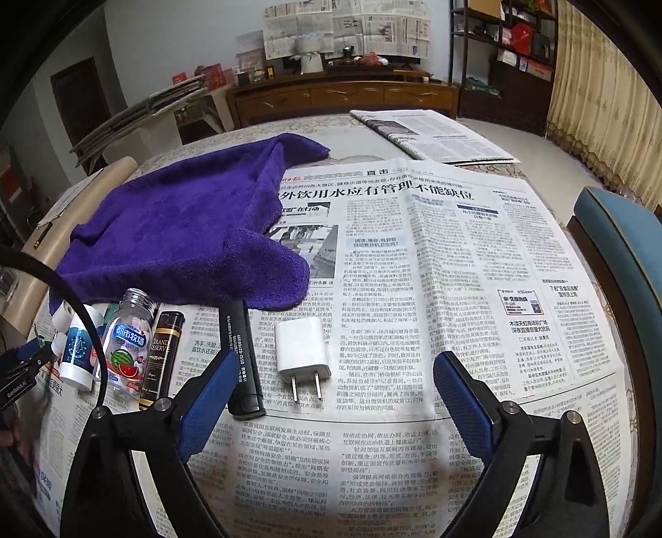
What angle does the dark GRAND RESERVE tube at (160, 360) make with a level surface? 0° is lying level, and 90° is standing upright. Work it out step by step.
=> Ends: upper (174, 309); lower (150, 411)
Axis, lower to upper (right, down, forward): [0.00, -0.77, 0.64]
Up: [-0.09, -0.64, -0.76]
Result: 0 deg
